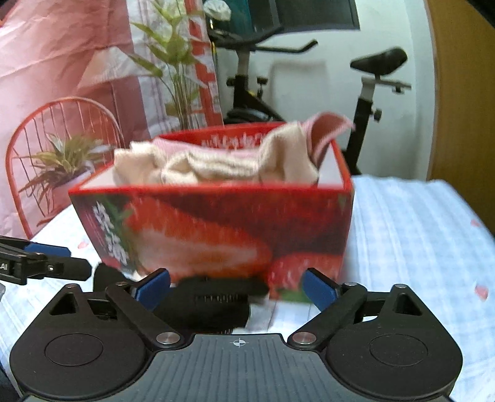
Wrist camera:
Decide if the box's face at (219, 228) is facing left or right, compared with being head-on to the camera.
Left
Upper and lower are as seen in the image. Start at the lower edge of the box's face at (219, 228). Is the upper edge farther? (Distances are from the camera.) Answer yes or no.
No
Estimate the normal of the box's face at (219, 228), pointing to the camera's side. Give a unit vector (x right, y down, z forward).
x=-0.24, y=0.49, z=-0.84
